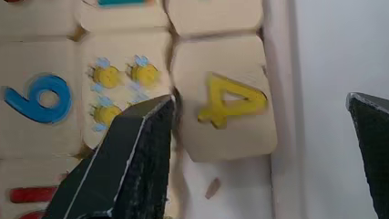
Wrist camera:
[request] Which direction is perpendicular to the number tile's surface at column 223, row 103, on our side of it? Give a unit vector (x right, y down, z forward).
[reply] x=-0.09, y=0.06, z=-0.99
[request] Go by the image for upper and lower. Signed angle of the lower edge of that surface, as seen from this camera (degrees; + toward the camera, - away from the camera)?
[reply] -3
